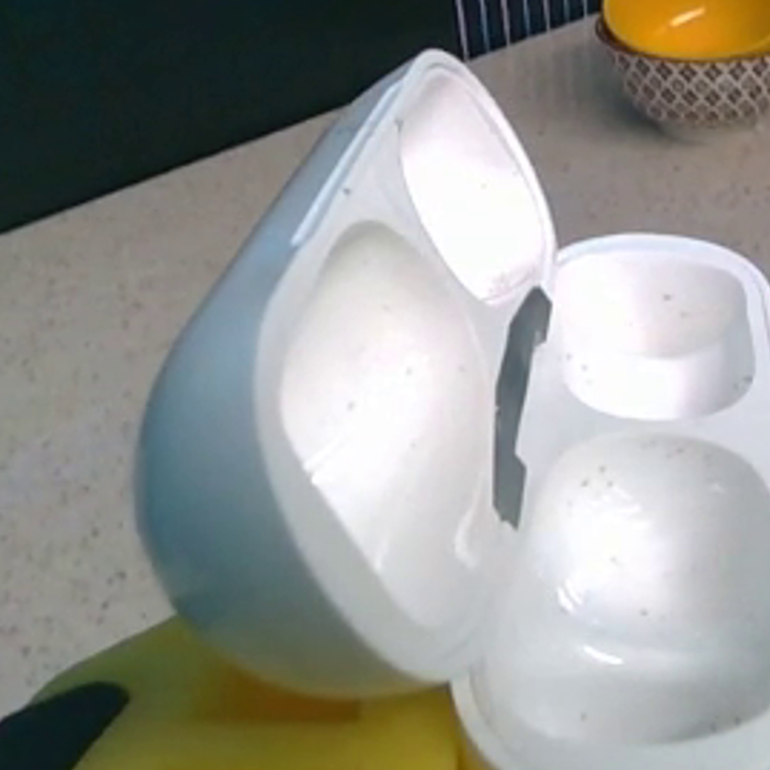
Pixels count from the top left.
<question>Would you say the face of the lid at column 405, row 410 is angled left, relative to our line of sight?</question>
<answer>nope</answer>
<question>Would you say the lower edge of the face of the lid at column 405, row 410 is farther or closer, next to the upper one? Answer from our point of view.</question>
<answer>closer</answer>
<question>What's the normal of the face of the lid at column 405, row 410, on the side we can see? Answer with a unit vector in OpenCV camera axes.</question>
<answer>(0.79, -0.39, -0.48)</answer>
